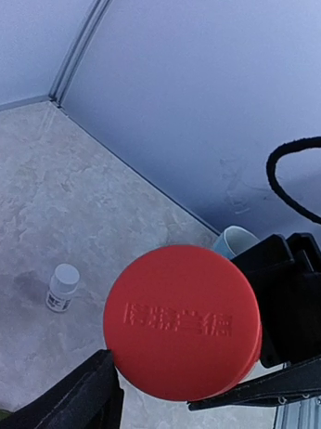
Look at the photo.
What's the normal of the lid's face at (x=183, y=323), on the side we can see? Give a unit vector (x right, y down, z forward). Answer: x=-0.28, y=-0.43, z=-0.86
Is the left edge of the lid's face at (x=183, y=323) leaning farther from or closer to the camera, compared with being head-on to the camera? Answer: Farther.
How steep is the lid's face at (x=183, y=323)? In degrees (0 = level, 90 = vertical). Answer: 49 degrees.
